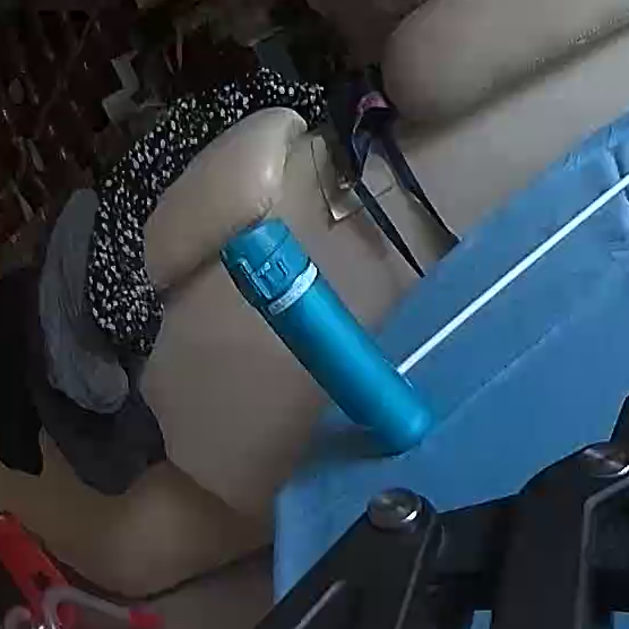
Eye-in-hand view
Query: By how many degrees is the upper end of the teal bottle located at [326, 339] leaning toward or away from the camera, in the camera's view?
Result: toward the camera by 23°
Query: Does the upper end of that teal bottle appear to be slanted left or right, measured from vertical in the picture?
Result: left
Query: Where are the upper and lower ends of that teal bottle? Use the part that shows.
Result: [244, 226] and [418, 444]
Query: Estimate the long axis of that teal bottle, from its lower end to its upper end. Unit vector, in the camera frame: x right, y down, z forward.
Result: [-0.60, -0.72, -0.34]
